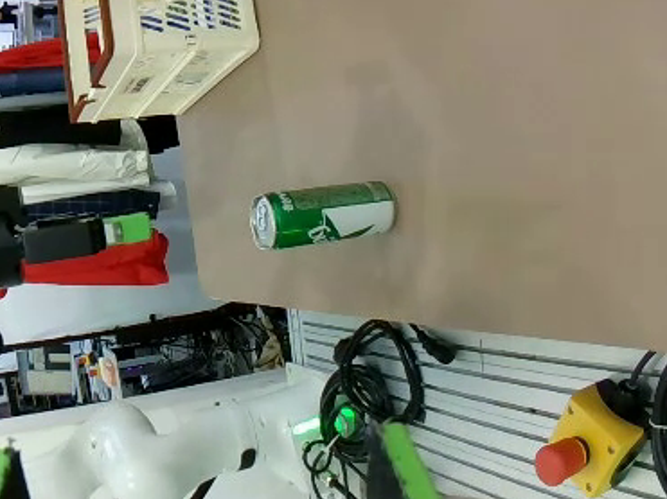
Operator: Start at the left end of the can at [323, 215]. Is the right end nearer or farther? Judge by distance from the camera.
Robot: Farther.
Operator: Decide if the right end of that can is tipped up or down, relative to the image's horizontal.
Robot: Up.
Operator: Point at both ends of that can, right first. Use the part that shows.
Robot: [396, 204] and [250, 227]
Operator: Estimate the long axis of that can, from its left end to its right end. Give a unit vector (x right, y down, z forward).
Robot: [0.87, -0.16, 0.46]
